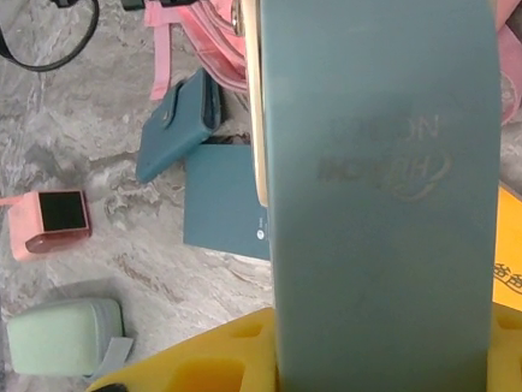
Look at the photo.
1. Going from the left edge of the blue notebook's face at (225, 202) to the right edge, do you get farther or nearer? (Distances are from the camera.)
nearer
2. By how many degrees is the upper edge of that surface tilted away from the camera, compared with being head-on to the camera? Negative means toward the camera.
-4
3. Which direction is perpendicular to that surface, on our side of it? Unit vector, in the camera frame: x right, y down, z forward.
x=-0.72, y=0.03, z=-0.69
